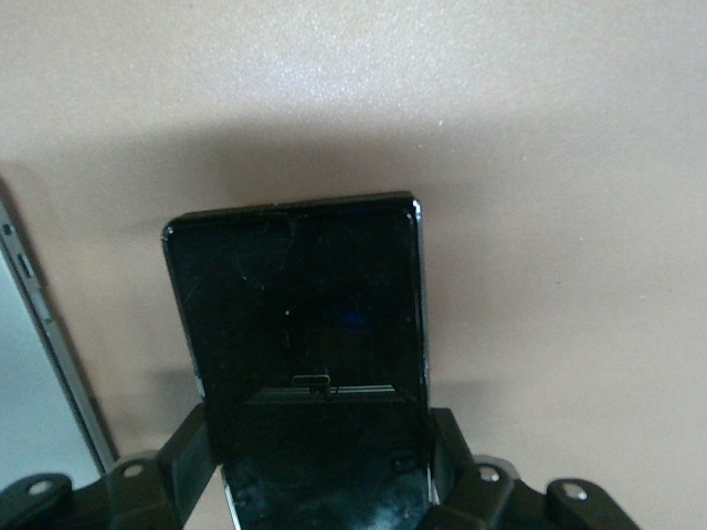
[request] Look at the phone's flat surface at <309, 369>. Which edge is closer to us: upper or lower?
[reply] Upper.
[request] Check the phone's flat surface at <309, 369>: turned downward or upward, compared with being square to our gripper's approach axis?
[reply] Down.
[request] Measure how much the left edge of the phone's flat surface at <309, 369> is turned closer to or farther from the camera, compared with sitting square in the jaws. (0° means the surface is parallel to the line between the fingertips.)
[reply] Farther by 3 deg.
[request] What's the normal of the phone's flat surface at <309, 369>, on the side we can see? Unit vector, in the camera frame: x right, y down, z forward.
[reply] x=-0.04, y=0.27, z=-0.96
